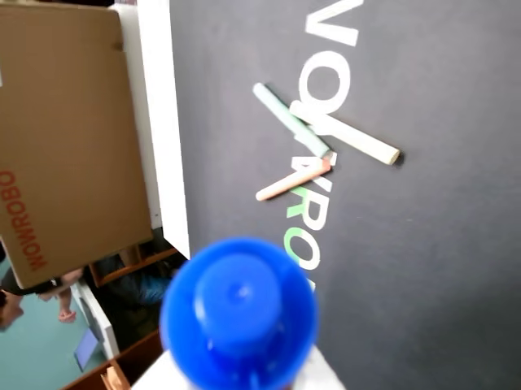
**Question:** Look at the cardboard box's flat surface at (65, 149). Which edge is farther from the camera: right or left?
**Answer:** right

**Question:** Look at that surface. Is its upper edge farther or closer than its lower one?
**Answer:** closer

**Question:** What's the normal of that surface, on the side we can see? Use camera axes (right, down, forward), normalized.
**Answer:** [0.71, 0.34, -0.62]

